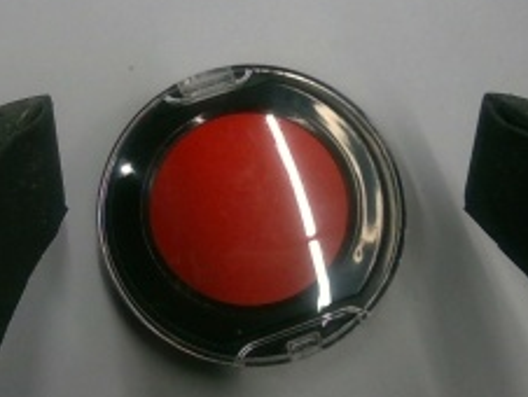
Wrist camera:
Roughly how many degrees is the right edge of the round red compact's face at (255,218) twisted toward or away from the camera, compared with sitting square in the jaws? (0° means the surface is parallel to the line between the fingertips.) toward by 2°
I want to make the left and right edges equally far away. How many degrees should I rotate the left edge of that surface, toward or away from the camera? turn it away from the camera by 1°
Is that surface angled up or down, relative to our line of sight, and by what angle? up by 12°
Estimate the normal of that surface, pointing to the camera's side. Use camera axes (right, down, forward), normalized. x=0.04, y=-0.25, z=-0.97
